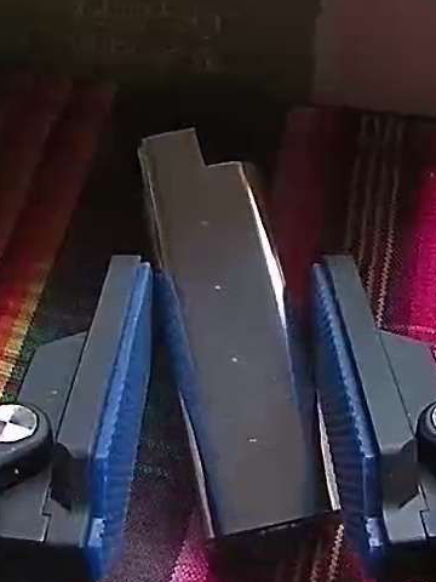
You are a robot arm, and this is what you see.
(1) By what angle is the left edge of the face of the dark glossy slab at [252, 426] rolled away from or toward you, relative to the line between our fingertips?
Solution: 7 deg away
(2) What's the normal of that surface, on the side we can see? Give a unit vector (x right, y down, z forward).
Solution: x=-0.13, y=-0.30, z=-0.95
